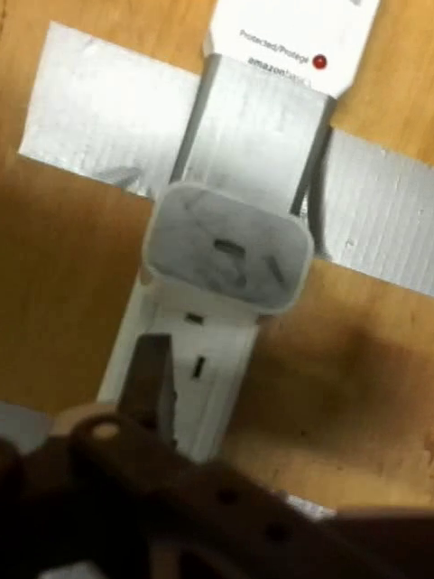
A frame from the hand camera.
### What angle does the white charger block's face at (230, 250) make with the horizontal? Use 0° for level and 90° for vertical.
3 degrees

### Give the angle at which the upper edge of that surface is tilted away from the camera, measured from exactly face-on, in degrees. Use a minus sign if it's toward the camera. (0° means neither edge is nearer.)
4

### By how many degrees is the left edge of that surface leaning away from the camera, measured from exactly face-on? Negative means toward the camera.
-4

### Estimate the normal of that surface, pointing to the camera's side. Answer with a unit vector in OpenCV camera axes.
[0.05, -0.02, -1.00]

